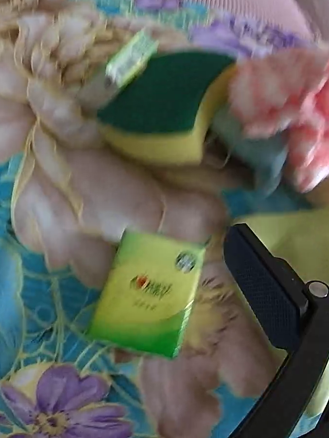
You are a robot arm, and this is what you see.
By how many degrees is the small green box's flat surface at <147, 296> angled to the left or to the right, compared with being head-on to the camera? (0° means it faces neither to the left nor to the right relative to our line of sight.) 8 degrees right.
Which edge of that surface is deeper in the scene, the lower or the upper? Upper.
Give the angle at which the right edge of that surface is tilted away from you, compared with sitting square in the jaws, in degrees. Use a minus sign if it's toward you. -2
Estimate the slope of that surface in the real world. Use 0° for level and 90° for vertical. 1 degree.
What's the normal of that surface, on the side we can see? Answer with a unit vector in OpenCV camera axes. [0.18, -0.40, -0.90]
